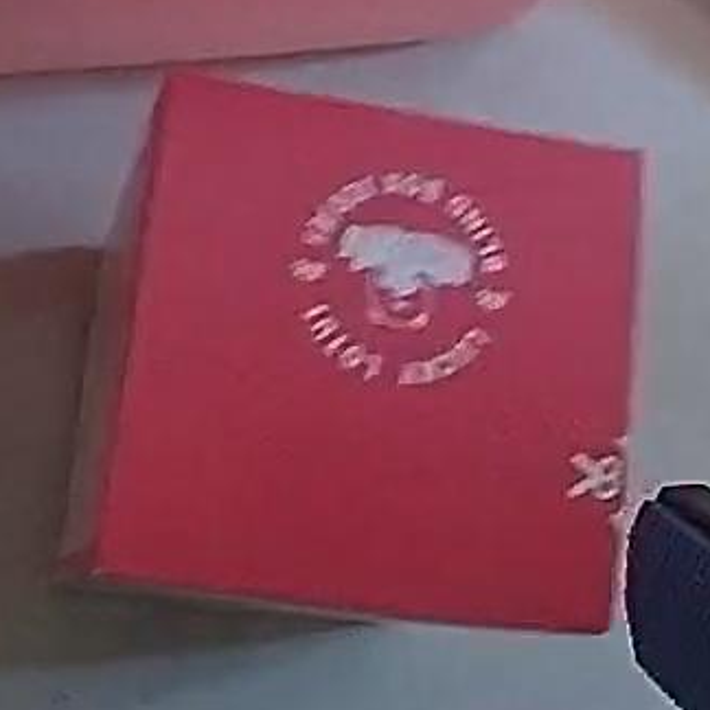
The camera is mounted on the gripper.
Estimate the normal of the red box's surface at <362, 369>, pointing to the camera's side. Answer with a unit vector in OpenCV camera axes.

(0.21, -0.15, -0.97)

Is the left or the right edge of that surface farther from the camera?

right

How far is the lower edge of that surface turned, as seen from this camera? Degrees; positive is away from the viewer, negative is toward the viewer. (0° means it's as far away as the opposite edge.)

-8

